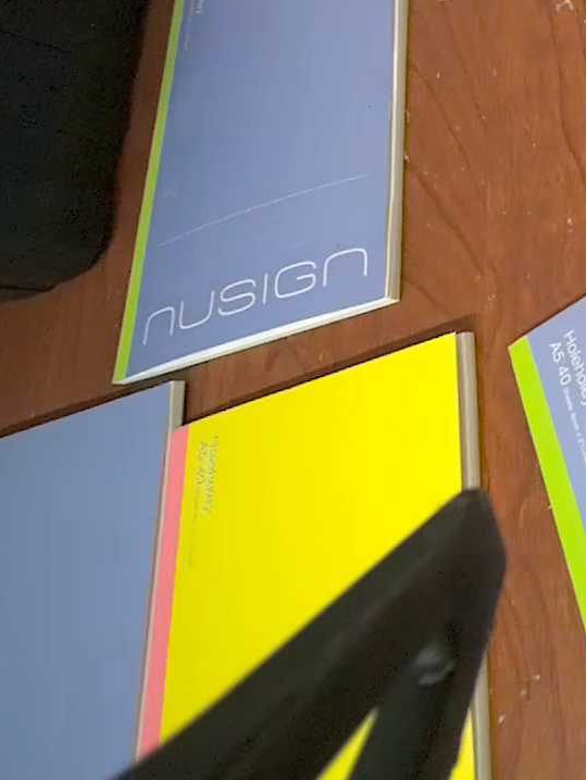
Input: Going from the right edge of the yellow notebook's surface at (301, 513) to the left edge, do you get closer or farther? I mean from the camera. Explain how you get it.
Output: Normal (right, down, forward): (-0.77, -0.07, -0.63)
Result: farther
